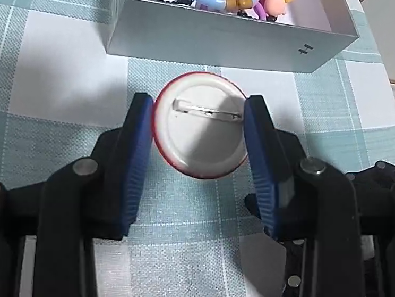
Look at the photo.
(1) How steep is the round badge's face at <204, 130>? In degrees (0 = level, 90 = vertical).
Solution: 19 degrees
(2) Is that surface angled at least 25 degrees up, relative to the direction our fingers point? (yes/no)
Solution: yes
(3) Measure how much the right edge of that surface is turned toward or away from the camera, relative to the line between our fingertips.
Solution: 7 degrees away from the camera
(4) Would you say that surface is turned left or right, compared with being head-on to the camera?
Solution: right
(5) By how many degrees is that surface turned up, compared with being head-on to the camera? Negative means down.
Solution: 6
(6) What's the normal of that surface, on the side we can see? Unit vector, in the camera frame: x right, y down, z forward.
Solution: [0.13, -0.05, -0.99]
